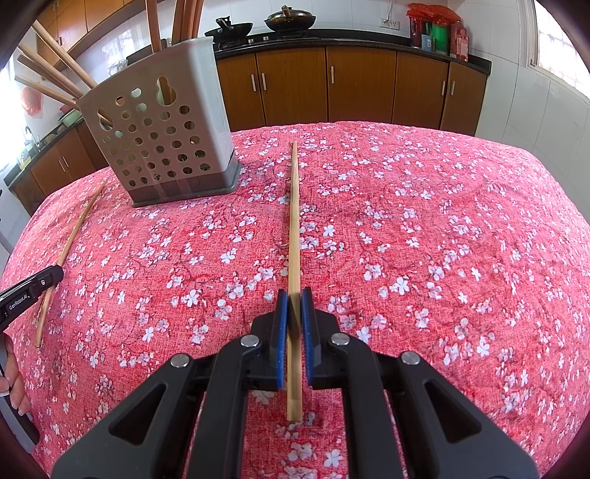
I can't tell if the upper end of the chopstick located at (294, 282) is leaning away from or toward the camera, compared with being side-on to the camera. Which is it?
away
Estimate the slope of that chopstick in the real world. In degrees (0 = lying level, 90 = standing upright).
0 deg
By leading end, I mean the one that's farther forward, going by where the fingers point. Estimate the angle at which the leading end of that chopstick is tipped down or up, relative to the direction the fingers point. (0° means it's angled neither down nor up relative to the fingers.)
up by 34 deg
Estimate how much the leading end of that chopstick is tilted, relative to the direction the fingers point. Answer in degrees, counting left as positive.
0
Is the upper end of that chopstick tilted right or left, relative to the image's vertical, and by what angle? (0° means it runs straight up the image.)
0 deg
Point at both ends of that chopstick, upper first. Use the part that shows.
(294, 141) and (294, 421)
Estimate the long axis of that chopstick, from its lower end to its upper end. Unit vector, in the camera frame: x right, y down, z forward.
x=0.00, y=-0.76, z=0.65
